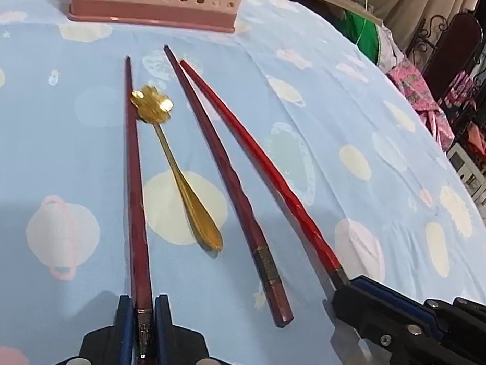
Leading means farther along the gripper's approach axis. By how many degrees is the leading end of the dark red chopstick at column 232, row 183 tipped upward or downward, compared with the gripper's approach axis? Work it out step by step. Ends: upper column 165, row 46; lower column 285, row 325
Axis, lower to upper (right, down, forward): x=-0.35, y=-0.78, z=0.52
Fingers: x=-0.31, y=-0.15, z=0.94
Result: 43° upward.
